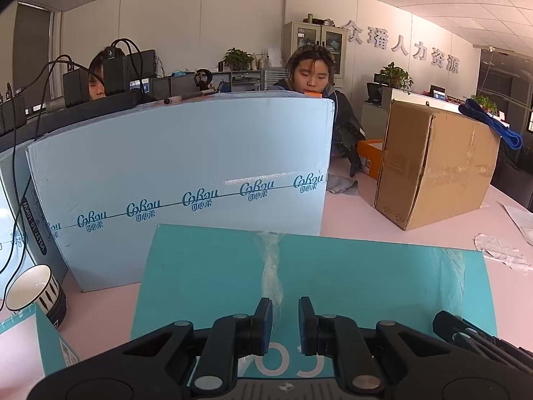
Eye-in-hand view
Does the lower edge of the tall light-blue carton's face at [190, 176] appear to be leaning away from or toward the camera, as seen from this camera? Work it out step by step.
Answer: Normal (right, down, forward): (0.30, 0.43, -0.85)
Result: away from the camera
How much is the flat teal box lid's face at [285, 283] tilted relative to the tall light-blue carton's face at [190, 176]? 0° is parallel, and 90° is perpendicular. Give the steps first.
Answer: Normal (right, down, forward): (-0.01, -0.62, -0.78)
Other normal: (0.30, 0.43, -0.85)
Result: 66°
